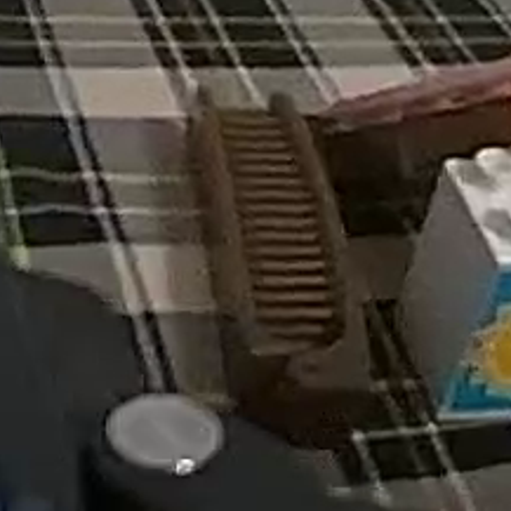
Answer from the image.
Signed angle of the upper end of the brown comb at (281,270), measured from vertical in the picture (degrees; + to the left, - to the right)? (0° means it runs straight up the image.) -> 10
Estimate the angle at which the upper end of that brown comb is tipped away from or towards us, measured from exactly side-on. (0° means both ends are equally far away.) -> away by 51°
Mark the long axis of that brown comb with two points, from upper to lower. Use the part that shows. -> (246,92) and (310,447)
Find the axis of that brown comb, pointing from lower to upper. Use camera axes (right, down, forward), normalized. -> [-0.12, -0.63, 0.77]
